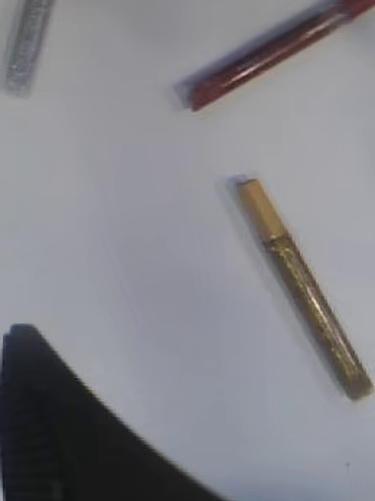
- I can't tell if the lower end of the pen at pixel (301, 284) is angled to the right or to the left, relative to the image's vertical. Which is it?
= to the right
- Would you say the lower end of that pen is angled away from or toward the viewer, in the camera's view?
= away from the viewer
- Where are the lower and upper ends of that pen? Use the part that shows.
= (363, 397) and (244, 181)
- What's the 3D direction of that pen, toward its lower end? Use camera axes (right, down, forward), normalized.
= (0.44, 0.88, 0.21)
